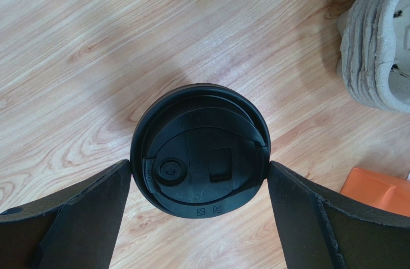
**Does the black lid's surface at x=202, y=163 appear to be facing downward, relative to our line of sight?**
yes

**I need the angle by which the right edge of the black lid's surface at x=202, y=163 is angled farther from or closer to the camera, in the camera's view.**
farther by 7°

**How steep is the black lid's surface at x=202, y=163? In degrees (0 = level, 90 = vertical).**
5°

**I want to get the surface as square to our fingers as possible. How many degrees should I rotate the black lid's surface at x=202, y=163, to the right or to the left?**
turn it left by 8°

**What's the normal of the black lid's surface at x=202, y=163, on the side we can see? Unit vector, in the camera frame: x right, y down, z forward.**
(0.13, 0.30, -0.94)

